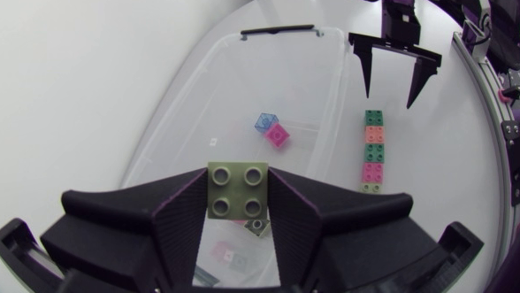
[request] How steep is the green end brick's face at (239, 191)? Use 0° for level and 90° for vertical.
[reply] 37°
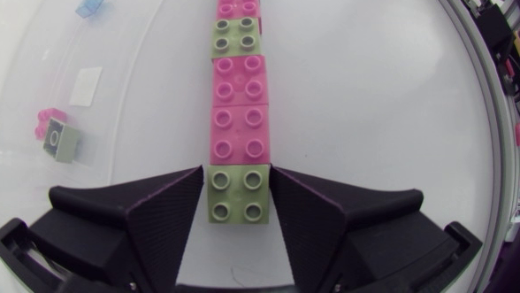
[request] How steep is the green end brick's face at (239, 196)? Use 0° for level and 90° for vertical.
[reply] 4°
